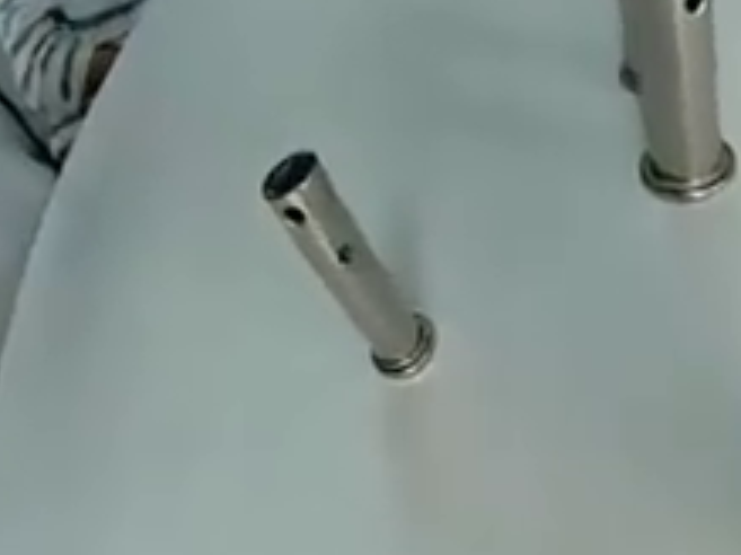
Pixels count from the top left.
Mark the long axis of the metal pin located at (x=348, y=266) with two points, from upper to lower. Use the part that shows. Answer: (x=281, y=160) and (x=423, y=369)
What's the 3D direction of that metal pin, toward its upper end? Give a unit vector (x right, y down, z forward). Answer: (-0.42, -0.58, -0.70)
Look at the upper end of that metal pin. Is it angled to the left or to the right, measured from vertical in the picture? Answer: to the left
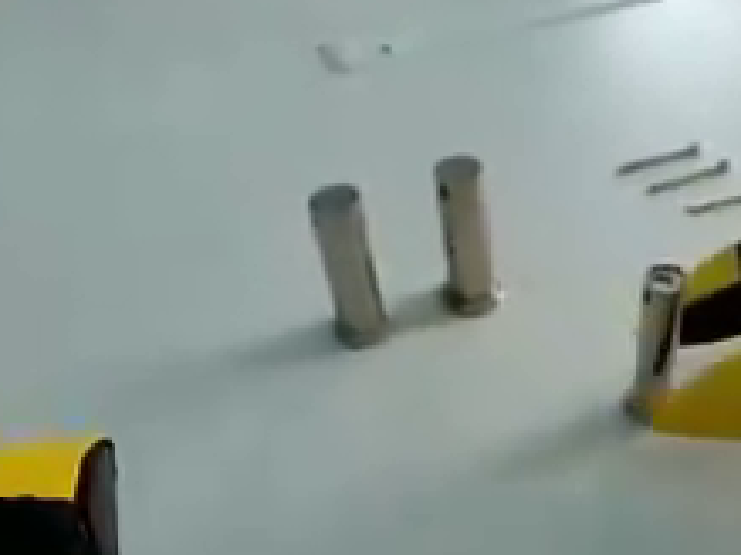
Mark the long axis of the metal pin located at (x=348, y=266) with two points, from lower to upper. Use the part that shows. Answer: (x=367, y=345) and (x=330, y=185)
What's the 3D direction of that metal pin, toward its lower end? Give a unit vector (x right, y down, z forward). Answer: (0.16, 0.77, 0.61)
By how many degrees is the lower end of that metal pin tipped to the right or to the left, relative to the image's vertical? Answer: 13° to the right
